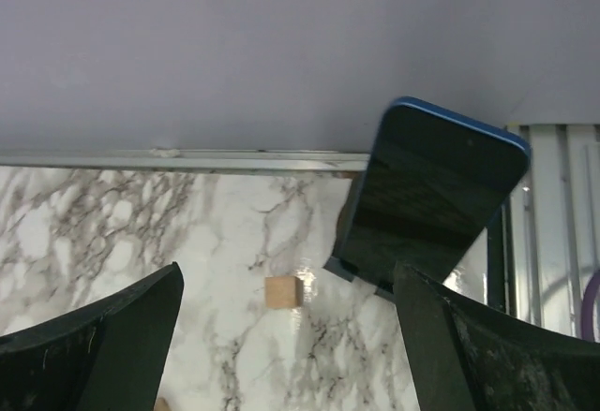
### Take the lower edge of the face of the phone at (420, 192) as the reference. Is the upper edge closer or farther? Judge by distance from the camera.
closer

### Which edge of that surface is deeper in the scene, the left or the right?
left

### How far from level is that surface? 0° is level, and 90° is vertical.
63°

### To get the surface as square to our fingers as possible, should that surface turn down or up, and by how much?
turn it up by 1°

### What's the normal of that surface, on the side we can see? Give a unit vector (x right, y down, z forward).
(-0.45, 0.66, -0.60)

